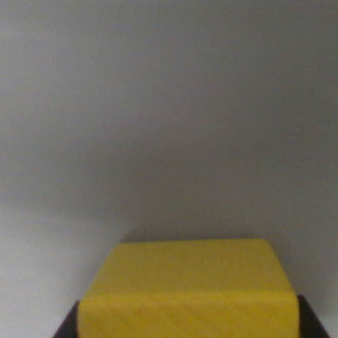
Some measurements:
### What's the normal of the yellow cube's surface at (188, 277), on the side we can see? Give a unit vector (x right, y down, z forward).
(-0.02, -0.99, -0.17)

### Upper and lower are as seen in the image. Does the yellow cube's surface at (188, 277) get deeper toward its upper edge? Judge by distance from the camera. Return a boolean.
True

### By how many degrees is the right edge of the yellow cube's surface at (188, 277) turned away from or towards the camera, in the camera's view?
Towards by 3 degrees

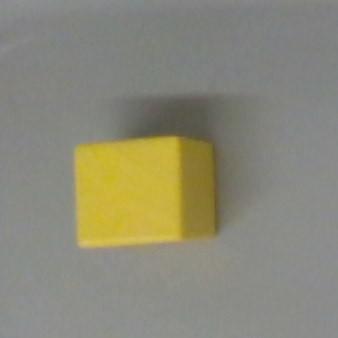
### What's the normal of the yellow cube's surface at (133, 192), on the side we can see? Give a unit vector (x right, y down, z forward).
(-0.33, -0.11, -0.94)

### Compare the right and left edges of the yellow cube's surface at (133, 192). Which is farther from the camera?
Left

